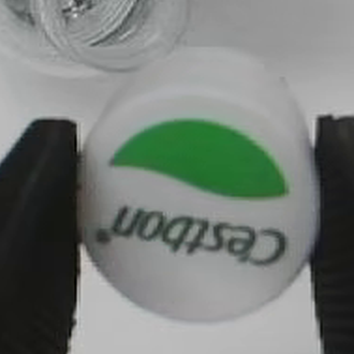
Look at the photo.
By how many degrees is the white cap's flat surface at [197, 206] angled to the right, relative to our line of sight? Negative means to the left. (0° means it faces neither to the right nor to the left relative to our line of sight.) -7
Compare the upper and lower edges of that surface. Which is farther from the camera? The lower edge.
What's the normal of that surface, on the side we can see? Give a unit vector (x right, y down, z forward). x=-0.13, y=0.38, z=-0.92
